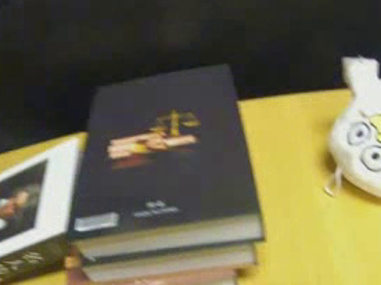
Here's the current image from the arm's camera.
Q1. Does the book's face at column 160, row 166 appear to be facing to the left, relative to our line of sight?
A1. Yes.

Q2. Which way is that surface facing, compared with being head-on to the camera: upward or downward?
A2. Upward.

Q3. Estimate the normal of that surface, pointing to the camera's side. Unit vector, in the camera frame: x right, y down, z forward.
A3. [-0.20, -0.79, -0.58]

